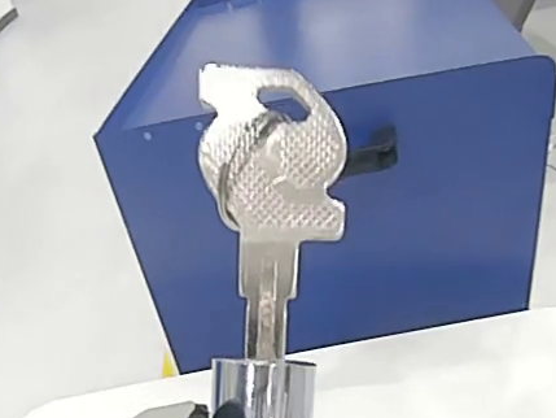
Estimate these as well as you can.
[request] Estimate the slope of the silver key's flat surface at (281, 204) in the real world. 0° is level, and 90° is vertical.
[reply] 62°
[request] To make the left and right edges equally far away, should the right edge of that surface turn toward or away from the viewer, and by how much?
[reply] turn it toward the viewer by 6°
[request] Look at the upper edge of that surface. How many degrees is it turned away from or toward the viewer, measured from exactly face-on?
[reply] away by 7°
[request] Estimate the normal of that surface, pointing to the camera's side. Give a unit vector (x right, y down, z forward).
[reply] x=0.10, y=-0.12, z=-0.99
